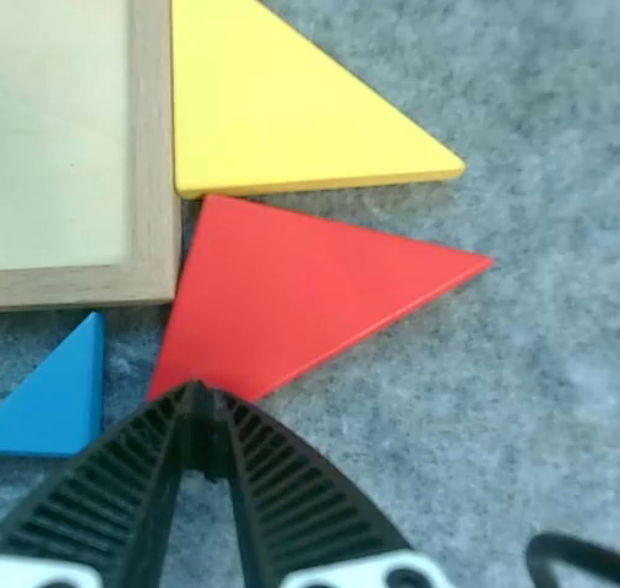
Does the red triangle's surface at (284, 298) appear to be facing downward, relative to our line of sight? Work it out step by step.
Normal (right, down, forward): [0.00, -0.15, -0.99]
Result: no

